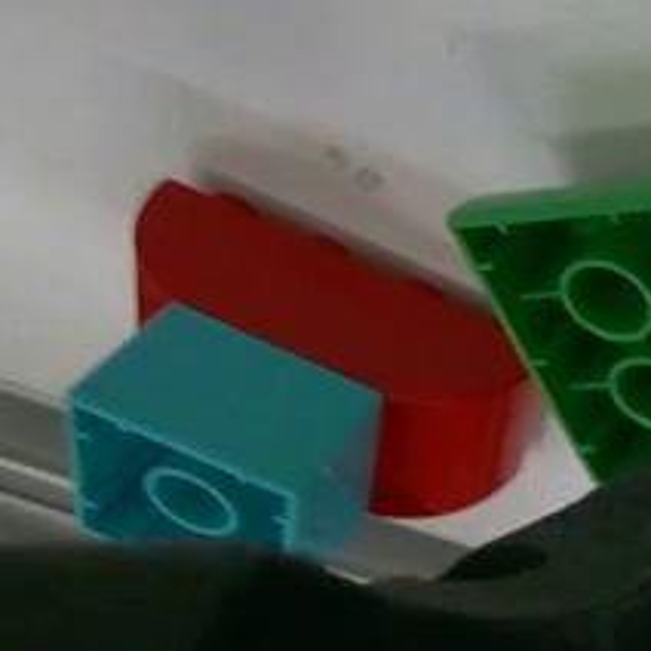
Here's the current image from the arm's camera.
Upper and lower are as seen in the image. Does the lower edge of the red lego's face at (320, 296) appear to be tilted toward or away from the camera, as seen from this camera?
Toward.

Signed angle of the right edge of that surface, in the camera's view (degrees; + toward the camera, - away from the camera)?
-2

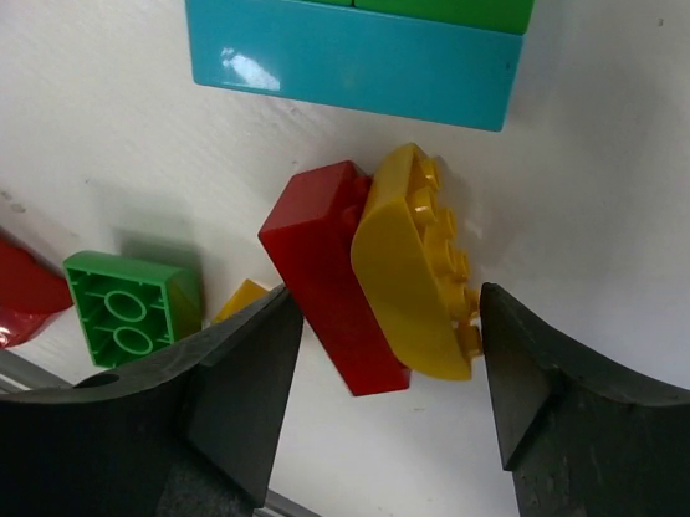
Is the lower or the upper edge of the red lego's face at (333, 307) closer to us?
Upper.

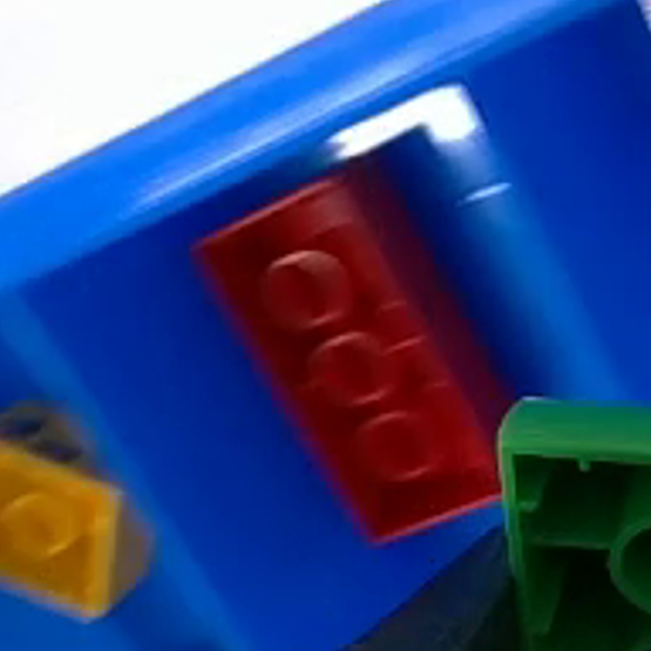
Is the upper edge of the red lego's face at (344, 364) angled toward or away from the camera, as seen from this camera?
Toward.

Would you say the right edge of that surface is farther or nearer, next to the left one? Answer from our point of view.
Nearer.

